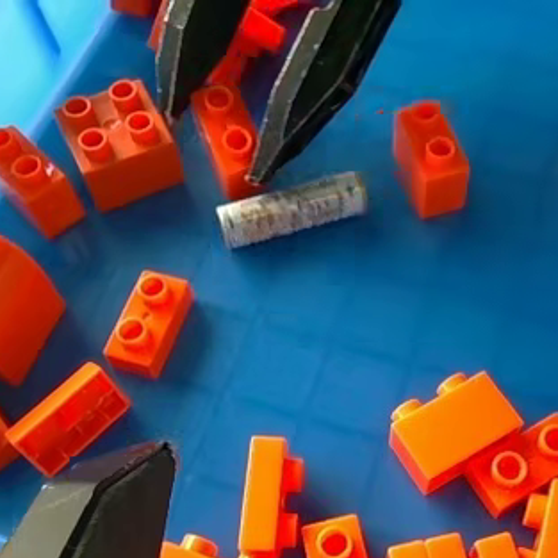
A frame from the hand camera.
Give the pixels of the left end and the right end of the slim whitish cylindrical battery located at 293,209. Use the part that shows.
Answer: 222,229 and 365,190
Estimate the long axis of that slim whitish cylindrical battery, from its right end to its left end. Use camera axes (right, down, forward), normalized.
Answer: x=-0.96, y=0.28, z=-0.03
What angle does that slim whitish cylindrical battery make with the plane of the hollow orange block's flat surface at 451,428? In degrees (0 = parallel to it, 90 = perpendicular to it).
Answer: 2 degrees
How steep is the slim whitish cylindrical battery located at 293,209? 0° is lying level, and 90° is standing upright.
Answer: 3 degrees
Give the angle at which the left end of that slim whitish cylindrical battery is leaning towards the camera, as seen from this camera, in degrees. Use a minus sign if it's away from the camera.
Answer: 4
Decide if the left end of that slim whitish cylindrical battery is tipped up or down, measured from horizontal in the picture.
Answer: down
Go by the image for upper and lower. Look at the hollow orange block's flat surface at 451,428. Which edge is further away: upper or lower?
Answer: the upper edge
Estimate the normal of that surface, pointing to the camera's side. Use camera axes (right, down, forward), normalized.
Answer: x=-0.10, y=-0.55, z=-0.83
